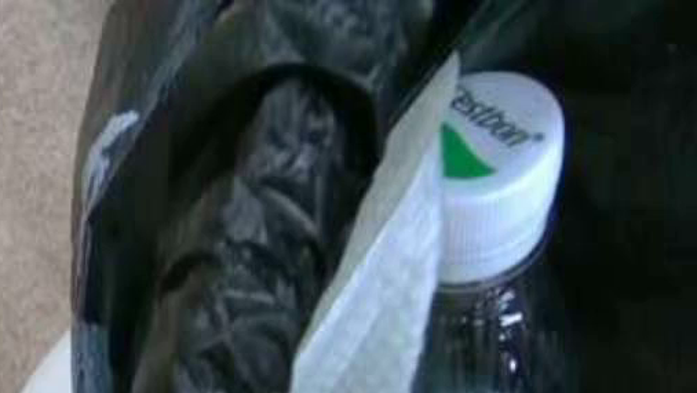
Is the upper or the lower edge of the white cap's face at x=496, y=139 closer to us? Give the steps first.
Normal (right, down, forward): [0.17, -0.67, -0.72]
Result: lower
